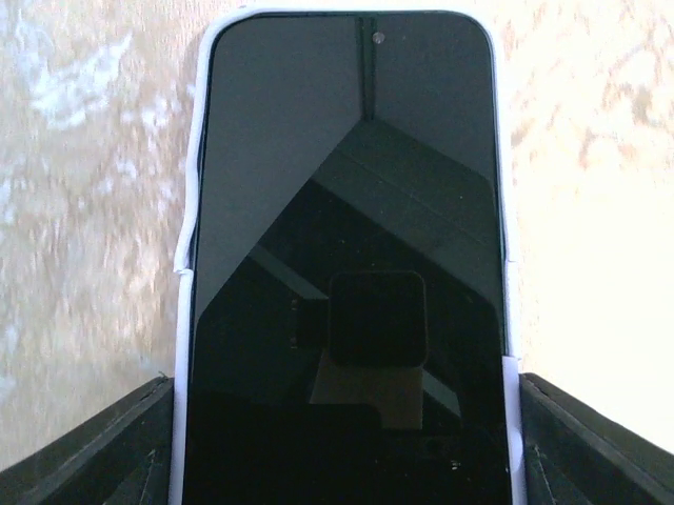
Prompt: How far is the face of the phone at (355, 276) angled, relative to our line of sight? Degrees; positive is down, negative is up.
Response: -7

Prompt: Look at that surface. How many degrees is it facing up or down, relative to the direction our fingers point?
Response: up by 36 deg

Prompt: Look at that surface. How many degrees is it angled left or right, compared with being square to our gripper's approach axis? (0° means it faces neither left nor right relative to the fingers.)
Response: 0 deg

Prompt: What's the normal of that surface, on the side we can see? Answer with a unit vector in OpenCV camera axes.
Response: x=-0.02, y=-0.18, z=-0.98

